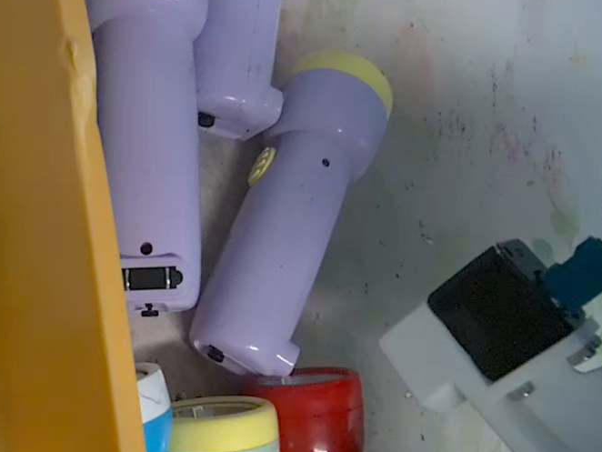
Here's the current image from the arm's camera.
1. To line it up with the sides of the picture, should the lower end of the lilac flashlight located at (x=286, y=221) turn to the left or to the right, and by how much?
turn it right by 24°
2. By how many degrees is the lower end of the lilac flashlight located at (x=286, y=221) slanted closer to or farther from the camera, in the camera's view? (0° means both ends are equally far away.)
closer by 29°
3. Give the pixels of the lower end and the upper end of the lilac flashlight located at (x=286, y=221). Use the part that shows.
(x=222, y=366) and (x=359, y=56)
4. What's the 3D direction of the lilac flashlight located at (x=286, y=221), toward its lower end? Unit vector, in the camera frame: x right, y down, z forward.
x=-0.35, y=0.81, z=-0.47
